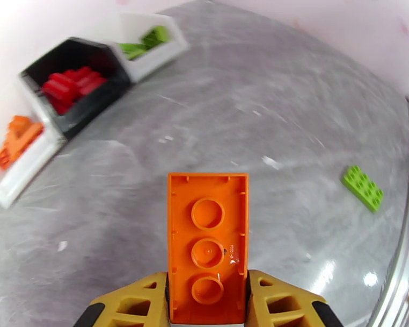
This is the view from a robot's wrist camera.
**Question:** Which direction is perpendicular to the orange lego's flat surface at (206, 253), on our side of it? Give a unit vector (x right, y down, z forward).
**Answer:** [0.04, -0.27, -0.96]

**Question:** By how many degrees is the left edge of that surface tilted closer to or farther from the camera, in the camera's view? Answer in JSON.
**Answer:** {"direction": "closer", "degrees": 3}

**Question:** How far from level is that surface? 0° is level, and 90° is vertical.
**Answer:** 17°

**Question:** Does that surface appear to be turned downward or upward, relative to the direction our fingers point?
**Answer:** up

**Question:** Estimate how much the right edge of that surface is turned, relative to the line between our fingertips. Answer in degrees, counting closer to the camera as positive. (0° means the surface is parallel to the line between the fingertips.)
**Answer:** -2

